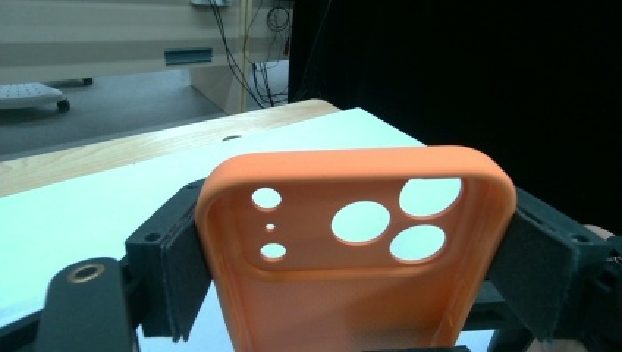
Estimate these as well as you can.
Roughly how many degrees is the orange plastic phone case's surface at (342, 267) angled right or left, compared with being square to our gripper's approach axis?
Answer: 1 deg right
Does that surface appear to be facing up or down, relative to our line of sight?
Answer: Down
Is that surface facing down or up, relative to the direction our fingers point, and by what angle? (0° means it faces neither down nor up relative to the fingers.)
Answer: 10 deg down
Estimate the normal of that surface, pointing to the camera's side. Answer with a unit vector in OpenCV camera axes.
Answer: [0.01, 0.47, -0.88]
